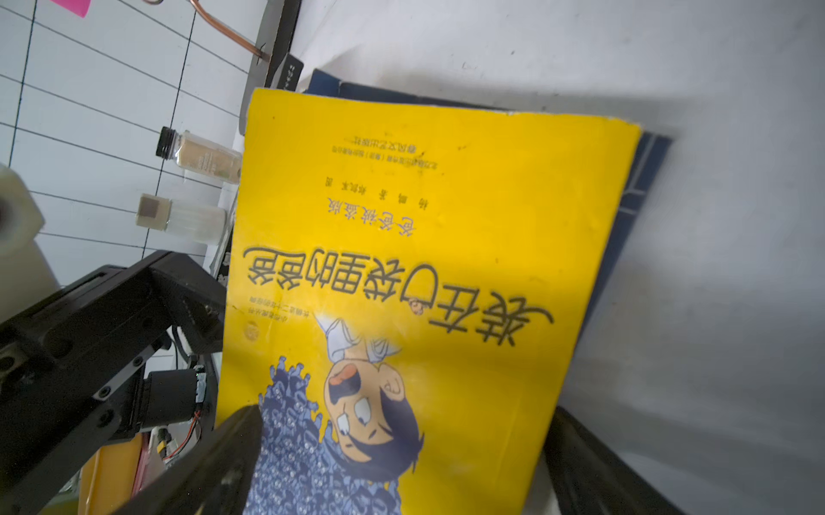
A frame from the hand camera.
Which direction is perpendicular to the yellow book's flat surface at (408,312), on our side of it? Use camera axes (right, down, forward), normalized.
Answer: (-0.35, -0.02, -0.94)
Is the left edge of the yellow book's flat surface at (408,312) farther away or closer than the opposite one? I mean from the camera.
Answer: Farther away
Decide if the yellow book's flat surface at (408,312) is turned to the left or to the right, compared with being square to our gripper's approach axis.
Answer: Left
